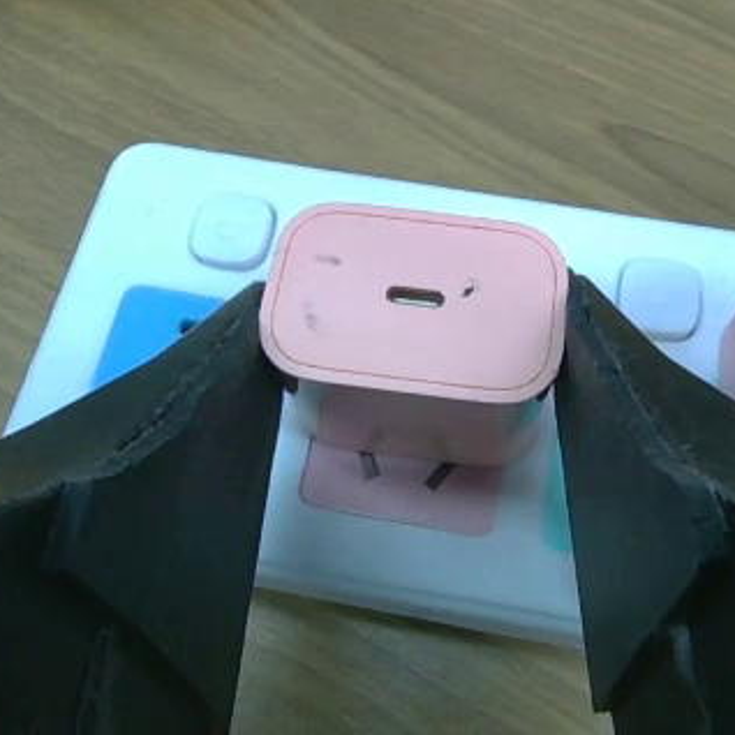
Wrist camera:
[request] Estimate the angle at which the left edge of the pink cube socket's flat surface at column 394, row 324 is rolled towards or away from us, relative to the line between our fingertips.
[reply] towards us by 4 deg
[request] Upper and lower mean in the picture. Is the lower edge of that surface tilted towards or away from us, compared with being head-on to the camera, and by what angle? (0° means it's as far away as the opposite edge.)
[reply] towards us by 16 deg
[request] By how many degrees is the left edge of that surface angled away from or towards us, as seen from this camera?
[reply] 0 deg
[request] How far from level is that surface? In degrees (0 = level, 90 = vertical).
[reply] 5 deg
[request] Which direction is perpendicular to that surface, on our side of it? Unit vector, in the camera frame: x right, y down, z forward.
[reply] [-0.02, -0.23, -0.97]
